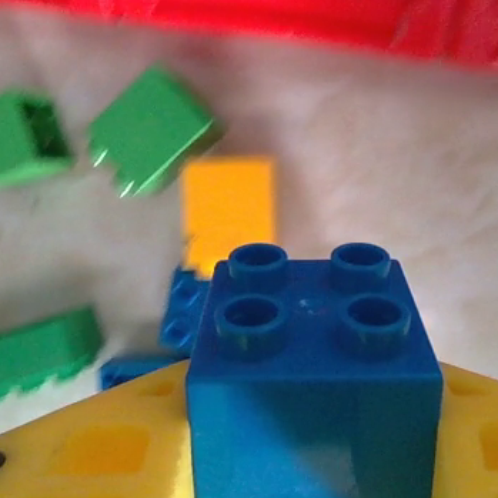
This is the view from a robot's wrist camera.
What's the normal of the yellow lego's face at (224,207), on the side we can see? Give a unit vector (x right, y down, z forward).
(-0.12, 0.13, -0.98)
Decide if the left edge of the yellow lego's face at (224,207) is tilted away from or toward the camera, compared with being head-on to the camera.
Away.
